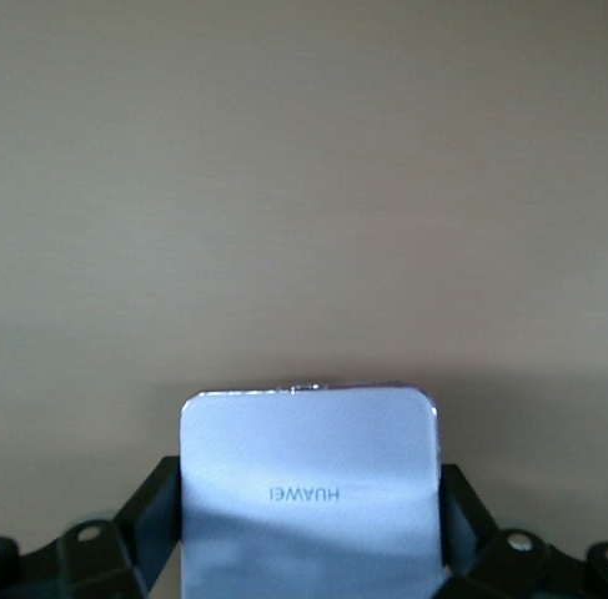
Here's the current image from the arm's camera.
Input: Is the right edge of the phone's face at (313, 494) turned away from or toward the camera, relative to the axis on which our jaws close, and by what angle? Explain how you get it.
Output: Normal (right, down, forward): [-0.13, -0.14, -0.98]
Line between the fingertips: [1.00, -0.01, -0.08]
Result: 3 degrees toward
